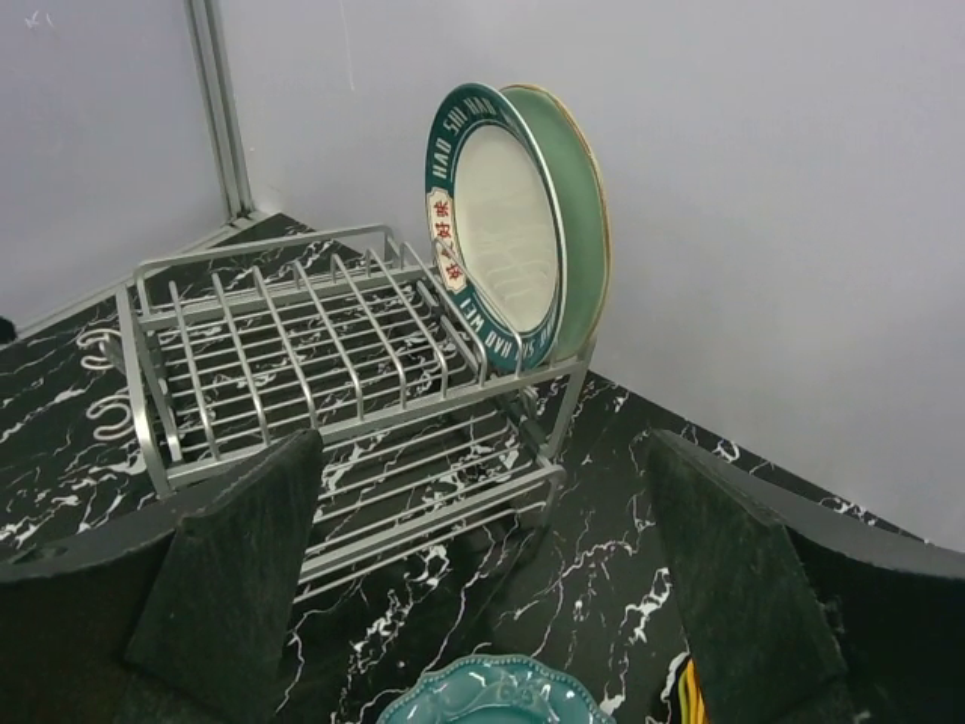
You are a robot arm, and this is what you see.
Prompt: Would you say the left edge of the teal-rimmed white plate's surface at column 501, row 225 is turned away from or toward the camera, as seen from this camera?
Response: Away

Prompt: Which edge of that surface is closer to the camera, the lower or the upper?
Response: Upper

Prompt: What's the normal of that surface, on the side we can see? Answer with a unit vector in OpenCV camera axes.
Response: (-0.86, 0.30, -0.41)

